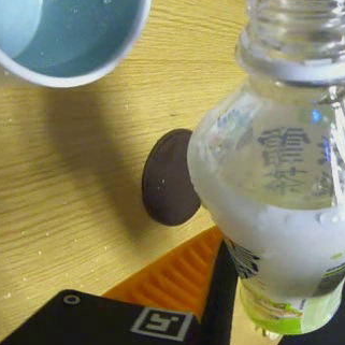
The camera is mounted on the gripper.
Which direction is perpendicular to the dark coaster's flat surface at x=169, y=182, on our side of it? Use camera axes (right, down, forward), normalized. (0.80, 0.16, -0.58)
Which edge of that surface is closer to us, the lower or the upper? upper
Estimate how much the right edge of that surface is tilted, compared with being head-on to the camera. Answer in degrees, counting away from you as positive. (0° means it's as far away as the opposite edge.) 54
